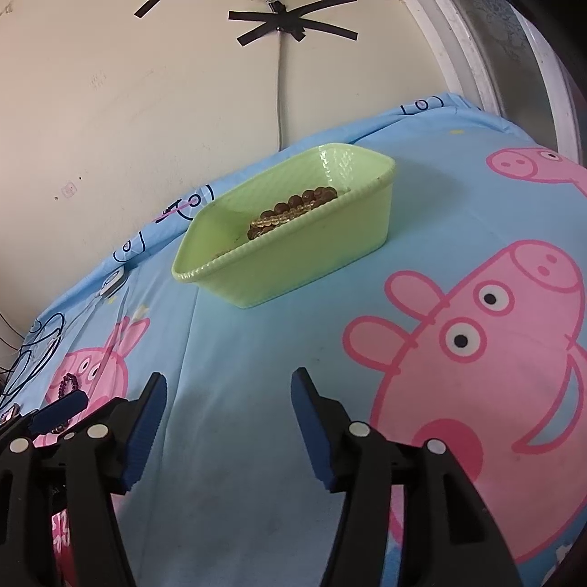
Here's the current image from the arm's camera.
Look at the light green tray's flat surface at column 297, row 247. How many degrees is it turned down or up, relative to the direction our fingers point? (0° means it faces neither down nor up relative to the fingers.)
down by 40 degrees
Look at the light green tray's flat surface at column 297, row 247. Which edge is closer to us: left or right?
the left edge
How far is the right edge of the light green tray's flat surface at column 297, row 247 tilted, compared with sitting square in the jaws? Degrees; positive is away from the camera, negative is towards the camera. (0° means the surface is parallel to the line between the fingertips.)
8
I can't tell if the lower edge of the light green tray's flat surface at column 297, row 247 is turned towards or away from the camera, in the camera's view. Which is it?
away from the camera
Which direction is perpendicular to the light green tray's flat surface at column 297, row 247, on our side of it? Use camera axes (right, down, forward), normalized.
(0.27, 0.78, -0.57)
